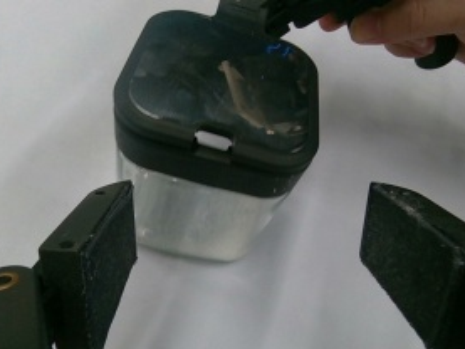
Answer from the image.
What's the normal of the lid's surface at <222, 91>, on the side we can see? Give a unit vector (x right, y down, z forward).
[0.24, -0.56, -0.79]
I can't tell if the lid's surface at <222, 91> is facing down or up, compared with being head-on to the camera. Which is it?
Up.
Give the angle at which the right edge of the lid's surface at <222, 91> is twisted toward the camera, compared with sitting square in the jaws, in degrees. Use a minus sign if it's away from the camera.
-11
